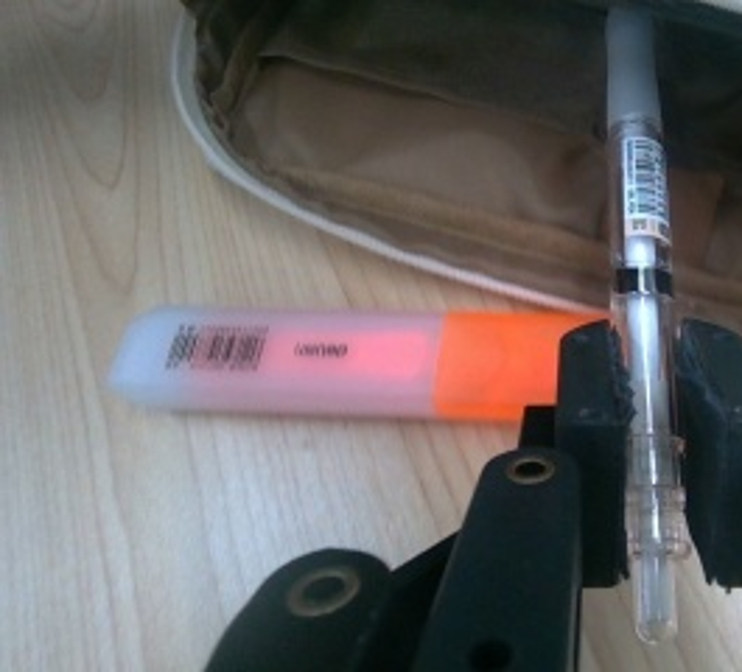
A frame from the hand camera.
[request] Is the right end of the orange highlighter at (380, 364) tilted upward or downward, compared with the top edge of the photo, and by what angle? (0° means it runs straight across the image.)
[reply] Downward by 1°.
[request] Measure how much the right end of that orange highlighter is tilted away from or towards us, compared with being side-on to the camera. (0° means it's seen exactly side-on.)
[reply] Towards us by 27°.
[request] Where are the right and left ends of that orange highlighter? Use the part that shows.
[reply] (594, 367) and (111, 362)
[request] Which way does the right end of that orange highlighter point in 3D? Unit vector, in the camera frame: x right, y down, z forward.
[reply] [0.91, 0.01, -0.42]
